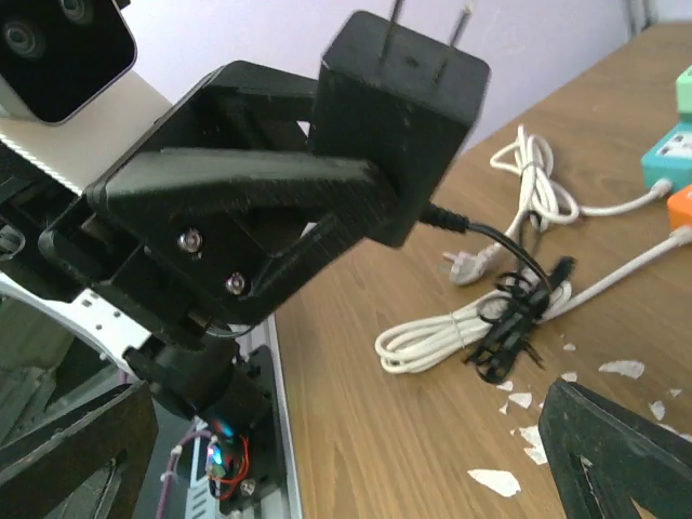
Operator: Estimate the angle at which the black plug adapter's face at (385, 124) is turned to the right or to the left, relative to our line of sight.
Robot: 16 degrees left
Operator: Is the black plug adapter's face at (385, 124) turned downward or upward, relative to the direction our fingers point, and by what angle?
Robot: 25 degrees down
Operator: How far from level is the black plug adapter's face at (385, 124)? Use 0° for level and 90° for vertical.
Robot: 86 degrees
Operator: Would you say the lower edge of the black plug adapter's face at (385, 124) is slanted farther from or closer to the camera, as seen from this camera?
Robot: Farther
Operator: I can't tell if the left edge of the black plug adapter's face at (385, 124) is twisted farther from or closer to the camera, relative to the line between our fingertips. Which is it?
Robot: Farther
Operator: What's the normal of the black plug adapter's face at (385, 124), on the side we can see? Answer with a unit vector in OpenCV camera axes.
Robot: (-0.30, 0.74, -0.60)
